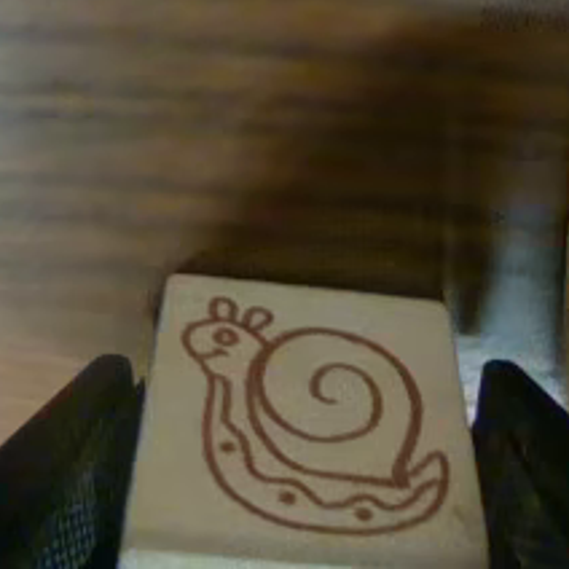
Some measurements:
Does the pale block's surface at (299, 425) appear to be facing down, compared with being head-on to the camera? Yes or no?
No
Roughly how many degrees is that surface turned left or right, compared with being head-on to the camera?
Right by 8 degrees
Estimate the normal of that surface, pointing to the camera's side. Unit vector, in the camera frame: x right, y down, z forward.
(0.10, -0.66, -0.74)
